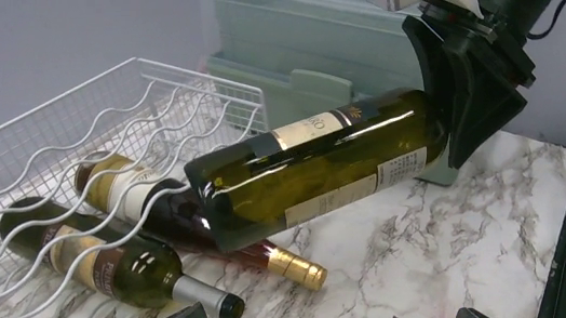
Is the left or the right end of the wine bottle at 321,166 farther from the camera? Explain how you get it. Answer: Ends: right 441,117; left 203,215
Axis, left to right (right, down, forward): [0.90, -0.36, 0.24]
Result: The right end.
